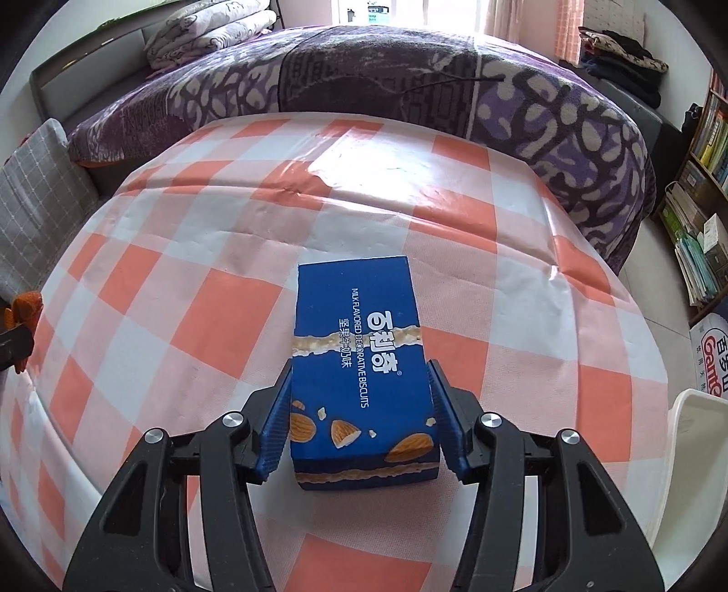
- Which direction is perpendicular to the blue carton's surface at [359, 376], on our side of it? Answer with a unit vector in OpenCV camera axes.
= (-0.02, -0.56, -0.83)
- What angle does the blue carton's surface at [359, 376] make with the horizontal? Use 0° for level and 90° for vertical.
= 2 degrees.
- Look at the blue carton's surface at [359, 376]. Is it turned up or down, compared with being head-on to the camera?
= Up.
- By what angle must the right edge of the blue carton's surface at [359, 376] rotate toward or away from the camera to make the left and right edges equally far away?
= Turn it 2 degrees away from the camera.
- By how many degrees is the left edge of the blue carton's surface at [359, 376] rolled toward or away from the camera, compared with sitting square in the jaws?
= 1 degree away from the camera.
